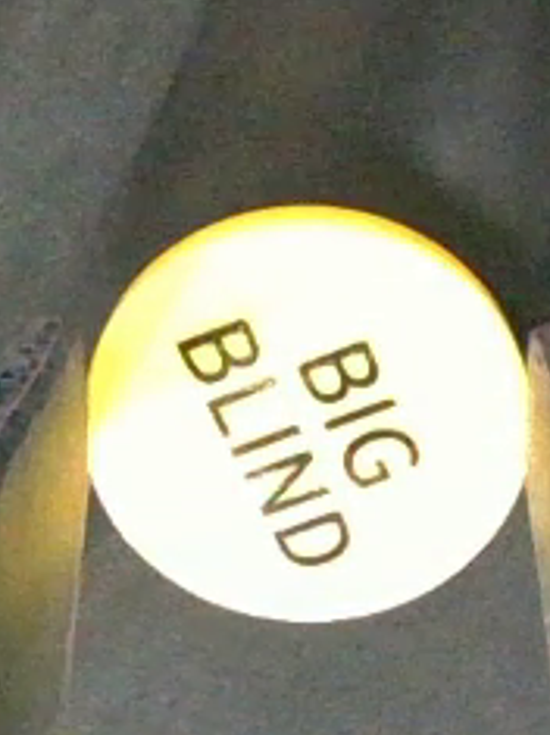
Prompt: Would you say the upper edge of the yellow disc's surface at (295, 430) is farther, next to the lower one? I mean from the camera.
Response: no

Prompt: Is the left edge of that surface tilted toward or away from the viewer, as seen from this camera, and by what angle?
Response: 2° away from the viewer

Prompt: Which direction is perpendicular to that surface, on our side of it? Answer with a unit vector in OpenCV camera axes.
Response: [-0.05, 0.38, -0.93]

